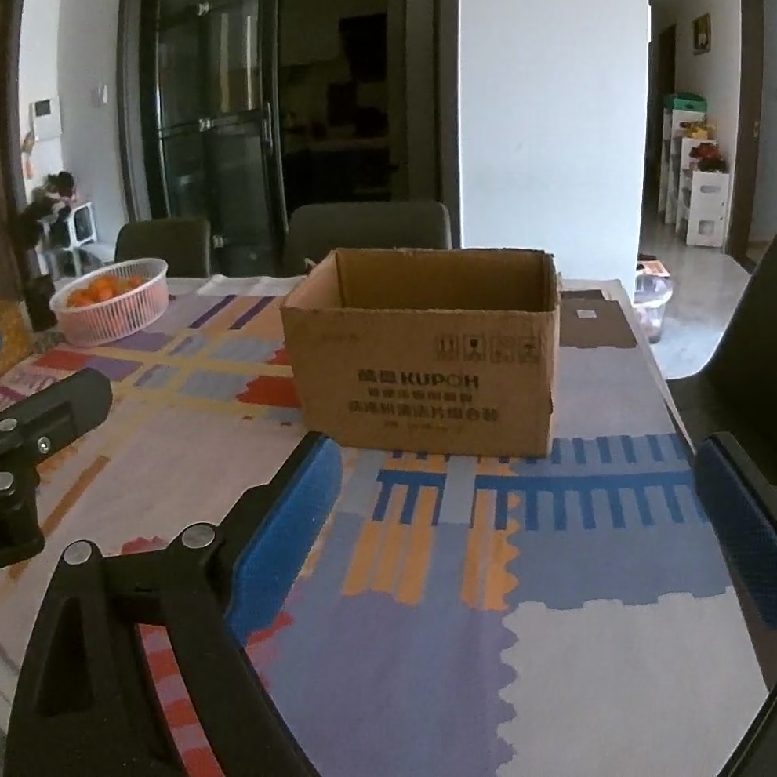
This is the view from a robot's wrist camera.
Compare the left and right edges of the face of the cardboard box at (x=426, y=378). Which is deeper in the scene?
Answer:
Left
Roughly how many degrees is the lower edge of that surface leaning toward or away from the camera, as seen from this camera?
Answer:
35° away
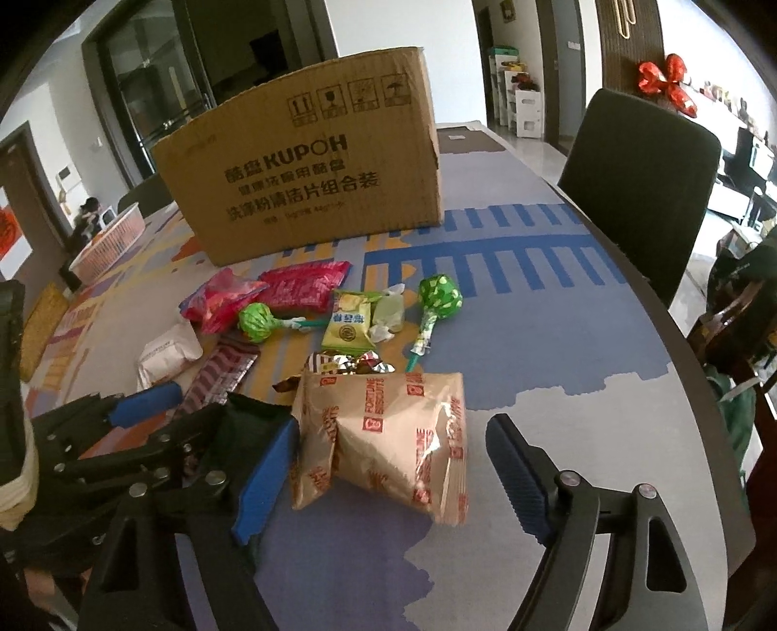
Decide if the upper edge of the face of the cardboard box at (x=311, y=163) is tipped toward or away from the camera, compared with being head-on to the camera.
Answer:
Toward
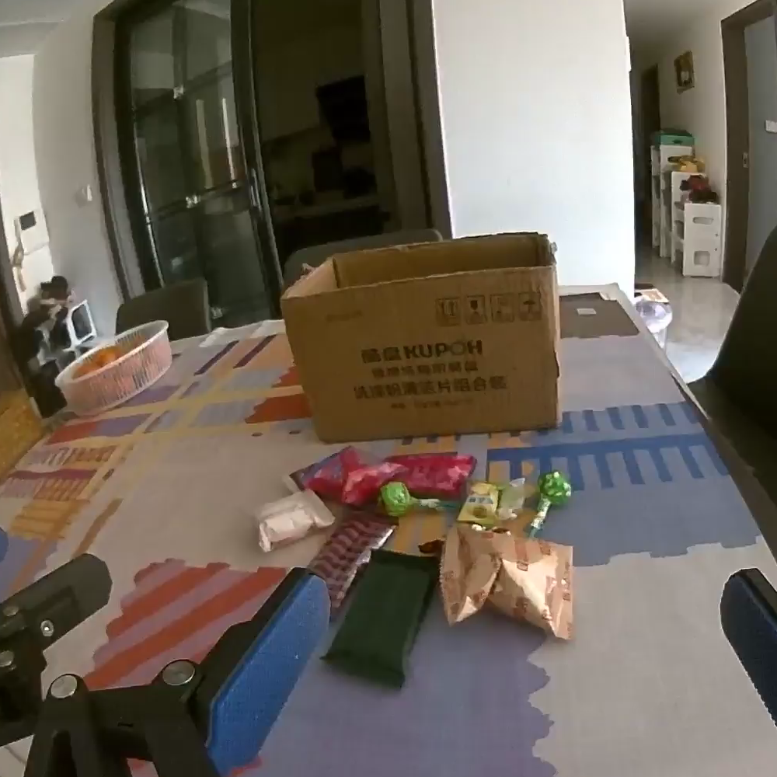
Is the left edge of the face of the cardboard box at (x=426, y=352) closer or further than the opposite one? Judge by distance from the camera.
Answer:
Further
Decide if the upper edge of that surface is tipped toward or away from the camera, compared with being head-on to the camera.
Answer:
Toward
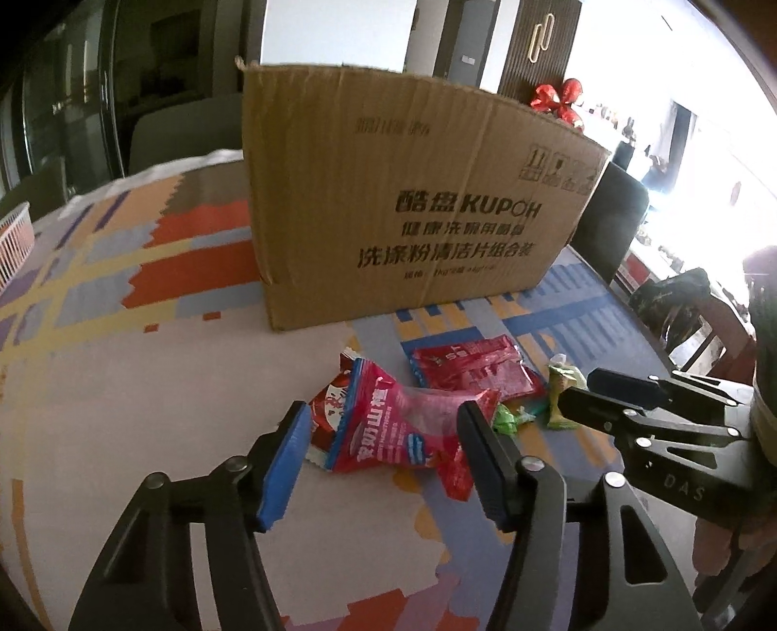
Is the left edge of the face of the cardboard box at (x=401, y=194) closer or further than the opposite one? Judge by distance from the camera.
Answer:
Closer
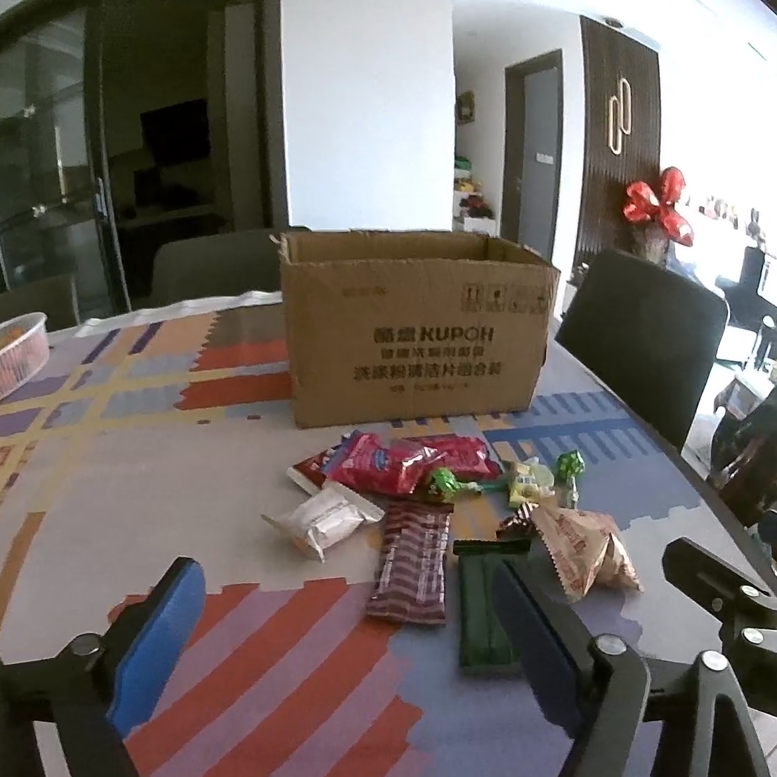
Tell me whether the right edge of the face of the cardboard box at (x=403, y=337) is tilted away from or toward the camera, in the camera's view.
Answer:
Away
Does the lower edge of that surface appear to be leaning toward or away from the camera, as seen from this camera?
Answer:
Away
